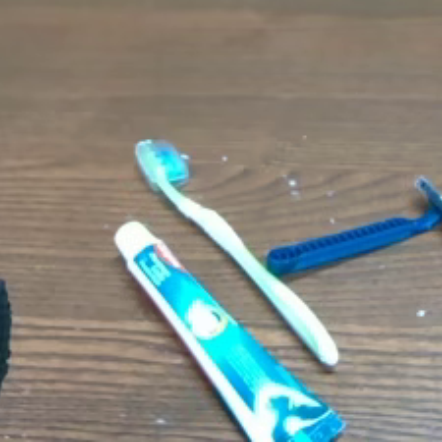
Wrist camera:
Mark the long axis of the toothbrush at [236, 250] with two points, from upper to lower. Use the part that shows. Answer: [136, 146] and [339, 359]
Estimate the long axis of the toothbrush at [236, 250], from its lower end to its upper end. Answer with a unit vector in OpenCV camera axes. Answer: (-0.53, -0.54, 0.65)
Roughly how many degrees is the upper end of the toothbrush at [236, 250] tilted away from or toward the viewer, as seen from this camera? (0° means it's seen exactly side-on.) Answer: 40 deg away.
